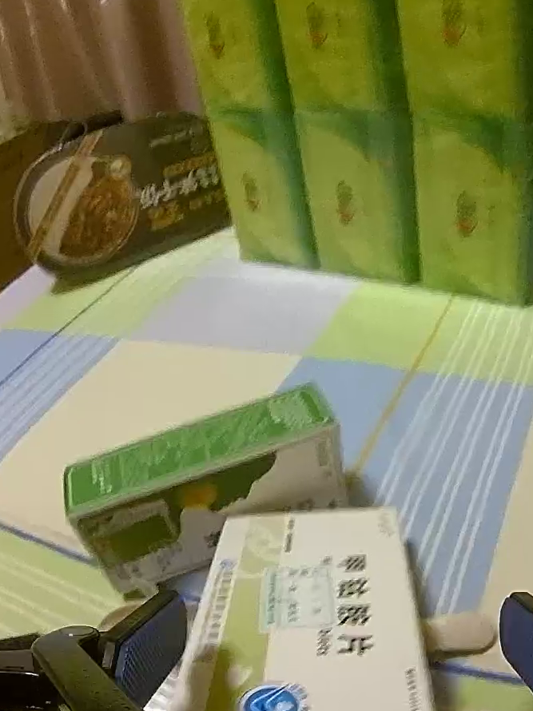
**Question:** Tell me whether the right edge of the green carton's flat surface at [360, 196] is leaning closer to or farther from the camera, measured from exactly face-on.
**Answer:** Closer

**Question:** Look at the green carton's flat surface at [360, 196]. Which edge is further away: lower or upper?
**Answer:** Lower

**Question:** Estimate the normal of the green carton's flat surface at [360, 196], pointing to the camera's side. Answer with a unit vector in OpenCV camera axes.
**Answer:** x=-0.55, y=0.55, z=-0.63

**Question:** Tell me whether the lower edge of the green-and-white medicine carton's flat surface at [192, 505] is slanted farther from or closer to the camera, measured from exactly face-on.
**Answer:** Farther

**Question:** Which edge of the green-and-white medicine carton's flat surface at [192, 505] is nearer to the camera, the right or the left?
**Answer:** Left

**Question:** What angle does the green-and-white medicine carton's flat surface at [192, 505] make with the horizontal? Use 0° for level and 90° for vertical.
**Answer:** 87°

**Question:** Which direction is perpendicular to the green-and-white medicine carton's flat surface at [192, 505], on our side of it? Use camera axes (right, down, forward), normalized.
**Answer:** x=0.24, y=0.46, z=-0.86

